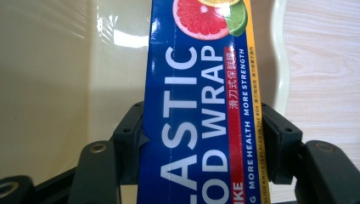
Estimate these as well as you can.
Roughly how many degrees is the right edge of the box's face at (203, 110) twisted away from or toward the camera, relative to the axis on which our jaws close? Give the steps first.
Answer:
Normal (right, down, forward): (0.02, -0.26, -0.97)
Line between the fingertips: (1.00, 0.00, 0.00)
Result: away by 1°
